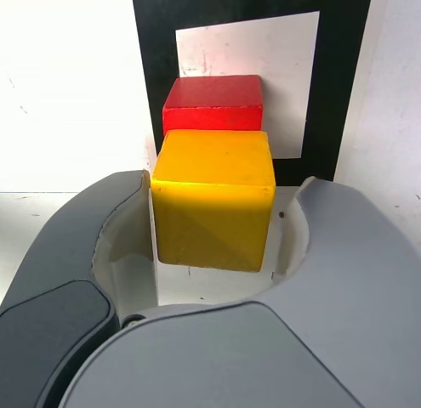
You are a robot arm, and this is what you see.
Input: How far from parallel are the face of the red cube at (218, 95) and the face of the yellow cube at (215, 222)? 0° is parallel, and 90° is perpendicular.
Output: 82 degrees.
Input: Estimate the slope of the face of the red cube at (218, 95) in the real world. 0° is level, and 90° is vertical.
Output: 89 degrees.
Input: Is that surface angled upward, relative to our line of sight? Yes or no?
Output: Yes.
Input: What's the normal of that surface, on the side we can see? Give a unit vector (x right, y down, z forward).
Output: [0.01, -0.79, -0.62]
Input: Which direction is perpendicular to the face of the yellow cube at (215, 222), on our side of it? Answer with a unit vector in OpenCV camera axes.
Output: [-0.08, 0.51, -0.86]
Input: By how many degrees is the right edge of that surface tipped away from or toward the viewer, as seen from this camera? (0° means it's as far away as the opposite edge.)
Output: 5 degrees toward.
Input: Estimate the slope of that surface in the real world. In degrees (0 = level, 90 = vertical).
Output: 6 degrees.
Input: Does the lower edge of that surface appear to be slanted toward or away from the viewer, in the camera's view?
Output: Away.
